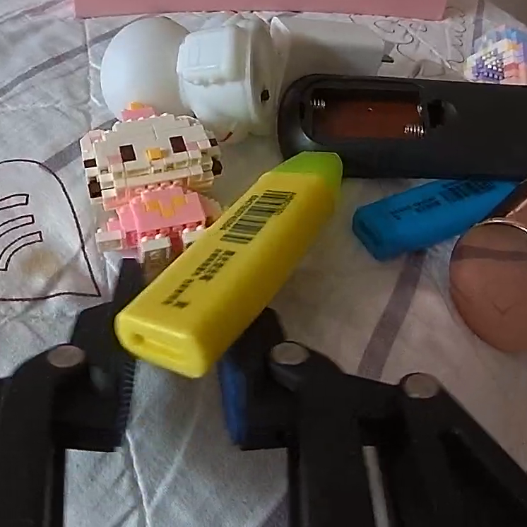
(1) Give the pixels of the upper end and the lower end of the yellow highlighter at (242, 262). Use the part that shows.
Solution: (335, 153) and (142, 365)
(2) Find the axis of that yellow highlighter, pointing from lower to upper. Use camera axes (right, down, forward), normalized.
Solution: [0.48, -0.58, 0.66]
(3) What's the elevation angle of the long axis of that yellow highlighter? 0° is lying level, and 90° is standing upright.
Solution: 7°
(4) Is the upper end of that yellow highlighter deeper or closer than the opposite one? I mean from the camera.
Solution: deeper
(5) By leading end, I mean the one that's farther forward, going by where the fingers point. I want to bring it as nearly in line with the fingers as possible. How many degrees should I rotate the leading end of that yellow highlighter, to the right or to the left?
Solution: turn it 40° left
